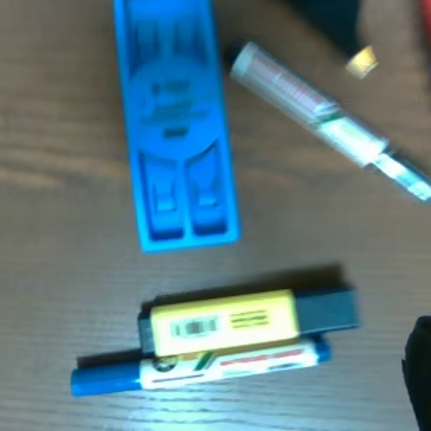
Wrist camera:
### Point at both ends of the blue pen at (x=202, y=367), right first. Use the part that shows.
(x=330, y=349) and (x=71, y=384)

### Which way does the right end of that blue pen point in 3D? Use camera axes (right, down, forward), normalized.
[0.99, -0.15, -0.02]

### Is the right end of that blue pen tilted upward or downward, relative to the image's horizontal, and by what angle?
8° upward.

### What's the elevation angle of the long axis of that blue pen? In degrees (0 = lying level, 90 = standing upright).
1°.

